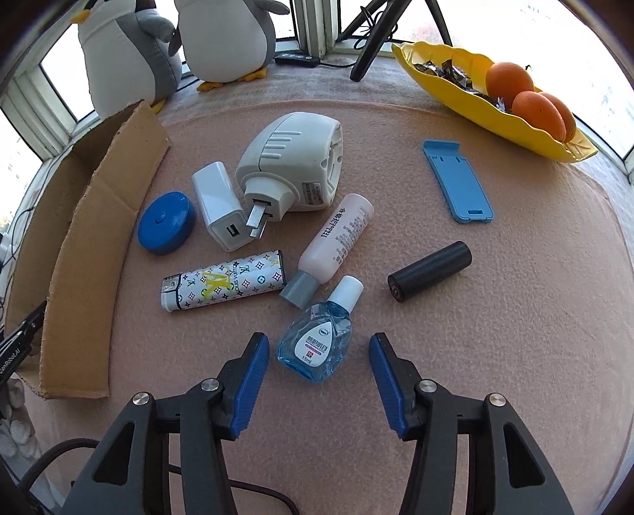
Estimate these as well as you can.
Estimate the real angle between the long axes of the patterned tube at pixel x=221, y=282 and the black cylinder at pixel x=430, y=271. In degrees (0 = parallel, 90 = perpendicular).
12°

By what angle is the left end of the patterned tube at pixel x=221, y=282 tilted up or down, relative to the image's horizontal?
Down by 14°

